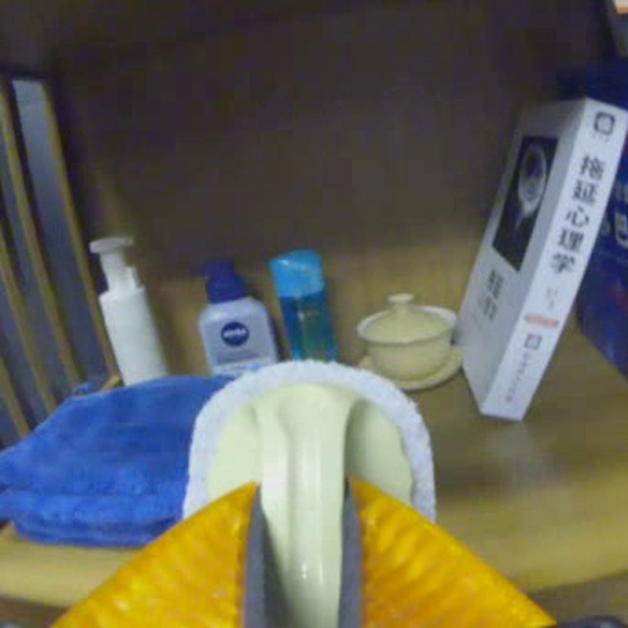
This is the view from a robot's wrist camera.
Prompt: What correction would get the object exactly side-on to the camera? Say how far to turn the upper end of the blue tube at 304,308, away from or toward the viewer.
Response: turn it away from the viewer by 24°

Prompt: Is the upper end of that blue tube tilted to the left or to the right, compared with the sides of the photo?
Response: left

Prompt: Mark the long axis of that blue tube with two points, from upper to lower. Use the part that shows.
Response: 292,251 and 315,365

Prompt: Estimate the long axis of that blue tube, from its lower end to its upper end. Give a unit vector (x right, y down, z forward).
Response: (-0.16, -0.90, -0.42)

